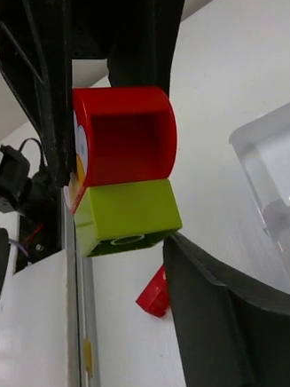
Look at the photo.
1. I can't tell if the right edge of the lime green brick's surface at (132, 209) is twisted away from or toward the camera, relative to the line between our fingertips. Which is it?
away
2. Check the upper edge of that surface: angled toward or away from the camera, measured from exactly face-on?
away
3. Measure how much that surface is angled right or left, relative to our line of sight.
16 degrees right
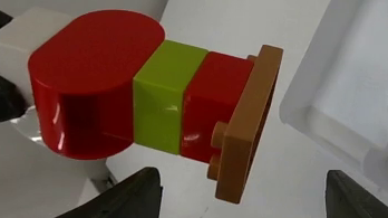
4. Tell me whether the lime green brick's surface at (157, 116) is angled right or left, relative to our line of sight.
left
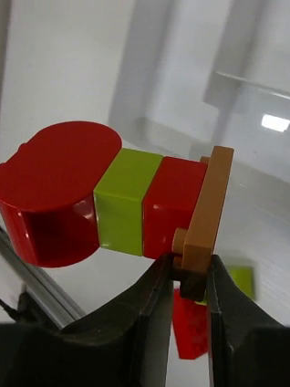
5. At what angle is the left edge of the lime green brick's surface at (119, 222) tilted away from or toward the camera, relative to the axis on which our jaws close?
9 degrees away
